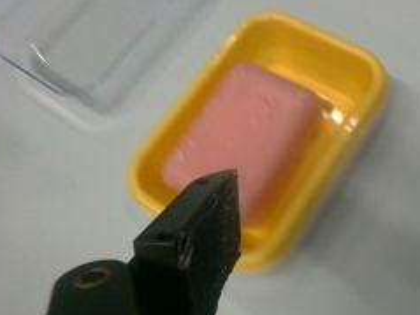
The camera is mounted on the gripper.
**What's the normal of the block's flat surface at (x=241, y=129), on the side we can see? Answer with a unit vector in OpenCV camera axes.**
[-0.36, -0.38, -0.85]

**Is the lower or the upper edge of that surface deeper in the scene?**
upper

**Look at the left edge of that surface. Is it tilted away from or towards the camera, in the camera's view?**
away

